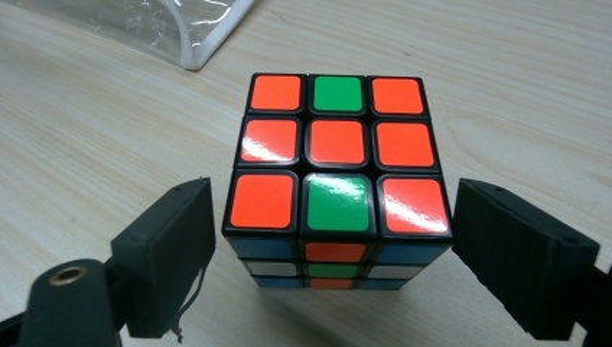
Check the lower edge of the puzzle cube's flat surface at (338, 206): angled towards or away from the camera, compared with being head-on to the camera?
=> Towards the camera
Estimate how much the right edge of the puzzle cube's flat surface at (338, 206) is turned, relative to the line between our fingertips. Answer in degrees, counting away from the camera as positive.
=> -1
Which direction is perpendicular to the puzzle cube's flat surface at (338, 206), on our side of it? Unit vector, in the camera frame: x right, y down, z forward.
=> [-0.02, -0.52, -0.85]
